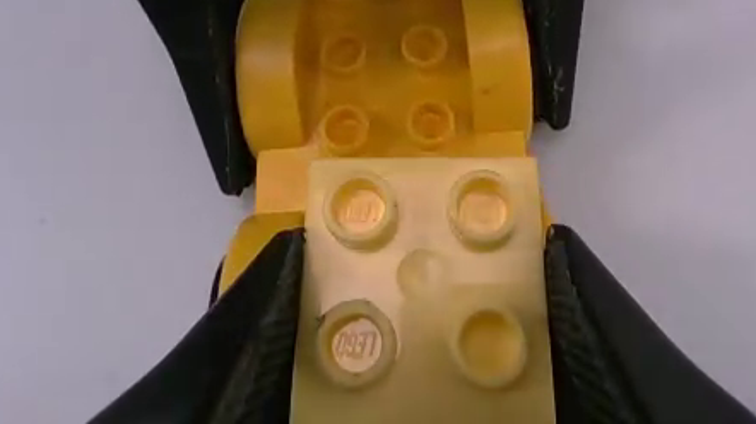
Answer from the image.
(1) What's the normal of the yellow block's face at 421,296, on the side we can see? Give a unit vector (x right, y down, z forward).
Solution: x=-0.13, y=-0.19, z=-0.97
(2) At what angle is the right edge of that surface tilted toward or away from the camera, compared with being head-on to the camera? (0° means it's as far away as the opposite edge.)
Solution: Toward by 4°
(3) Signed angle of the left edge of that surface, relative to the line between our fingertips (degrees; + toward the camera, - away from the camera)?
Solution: -3
